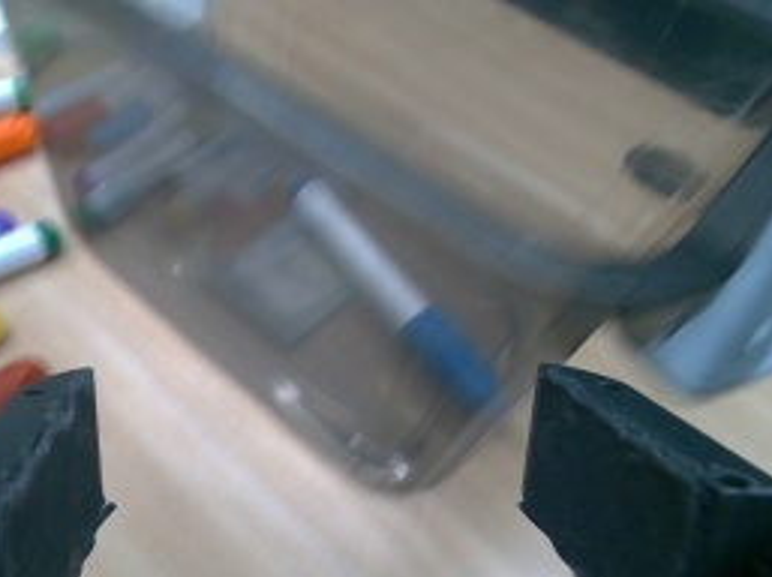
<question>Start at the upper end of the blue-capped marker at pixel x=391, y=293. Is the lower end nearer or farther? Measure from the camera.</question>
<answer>Farther</answer>
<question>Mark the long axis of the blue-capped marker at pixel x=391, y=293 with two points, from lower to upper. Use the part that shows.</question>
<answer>x=489, y=400 and x=295, y=188</answer>
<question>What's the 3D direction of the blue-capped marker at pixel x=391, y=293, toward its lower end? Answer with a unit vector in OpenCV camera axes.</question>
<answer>(0.66, 0.73, 0.19)</answer>
